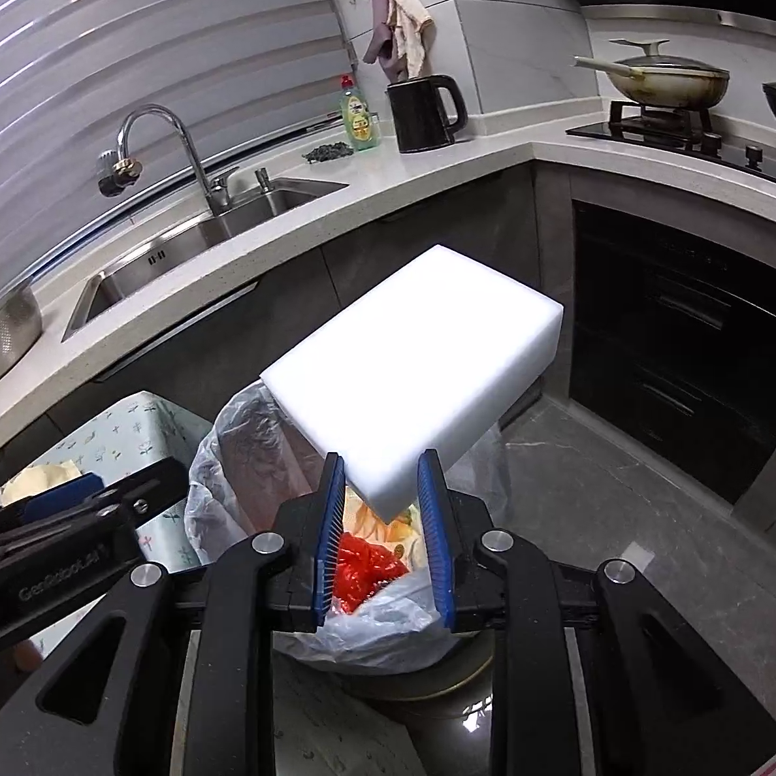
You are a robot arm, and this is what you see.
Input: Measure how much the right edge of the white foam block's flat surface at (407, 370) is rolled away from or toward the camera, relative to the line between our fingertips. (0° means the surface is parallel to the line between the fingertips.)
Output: 12° toward the camera.
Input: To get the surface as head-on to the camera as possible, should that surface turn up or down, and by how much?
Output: Turn it 36° down.
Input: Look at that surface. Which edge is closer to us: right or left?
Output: The right edge.
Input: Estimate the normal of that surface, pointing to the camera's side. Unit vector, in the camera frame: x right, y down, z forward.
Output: (-0.19, -0.54, -0.82)
